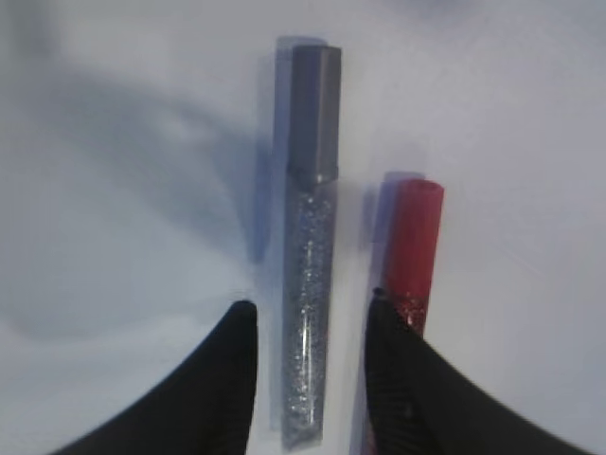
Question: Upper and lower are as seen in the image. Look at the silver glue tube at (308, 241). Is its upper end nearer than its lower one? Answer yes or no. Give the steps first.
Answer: Ends: upper (317, 45); lower (299, 450)
Axis, lower to upper (right, down, forward): [0.04, -0.93, -0.38]
Result: yes

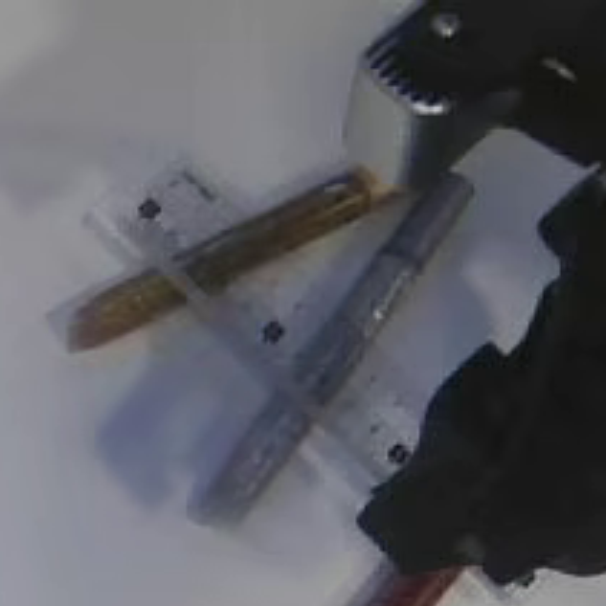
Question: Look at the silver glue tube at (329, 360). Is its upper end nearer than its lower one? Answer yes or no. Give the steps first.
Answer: Ends: upper (461, 176); lower (209, 526)
Axis, lower to upper (right, down, forward): [0.49, -0.74, 0.47]
Result: no

